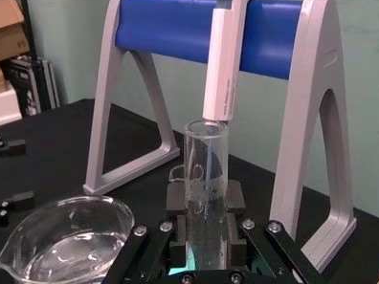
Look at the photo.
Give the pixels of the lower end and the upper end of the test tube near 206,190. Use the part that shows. 209,269 and 204,119
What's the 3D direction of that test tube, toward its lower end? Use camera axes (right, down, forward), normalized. [0.04, 0.96, 0.26]
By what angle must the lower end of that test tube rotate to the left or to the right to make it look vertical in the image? turn it to the left by 2°
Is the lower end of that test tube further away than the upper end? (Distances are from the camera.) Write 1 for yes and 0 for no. 1
